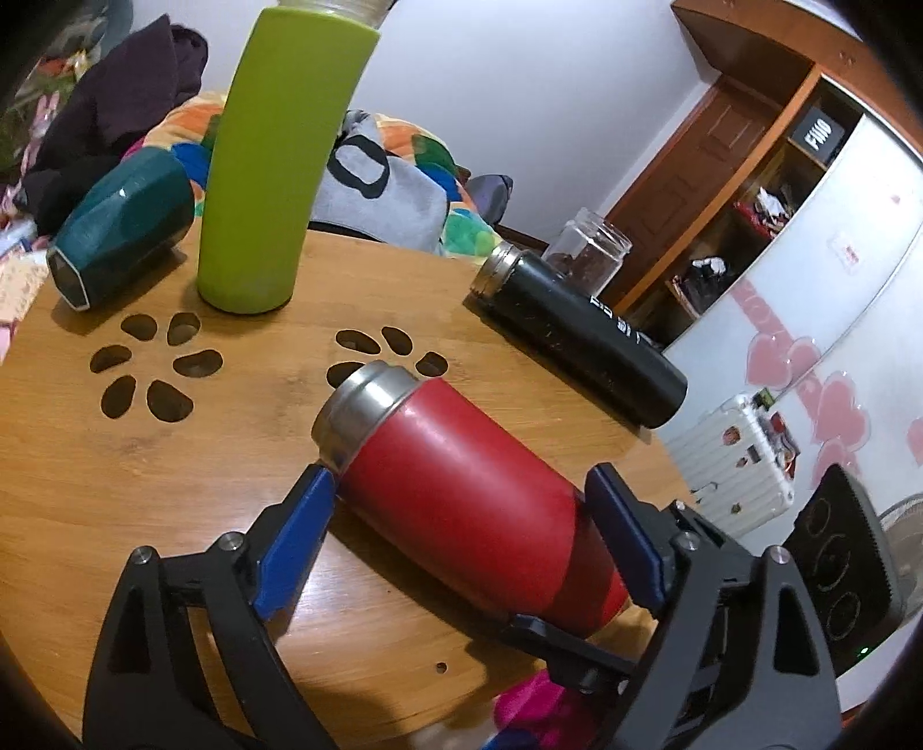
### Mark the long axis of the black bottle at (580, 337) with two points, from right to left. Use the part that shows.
(674, 414) and (481, 266)

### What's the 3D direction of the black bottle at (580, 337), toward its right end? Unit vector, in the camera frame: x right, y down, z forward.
[0.82, 0.57, 0.03]

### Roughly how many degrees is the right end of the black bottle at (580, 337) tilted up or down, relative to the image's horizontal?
Down by 37 degrees

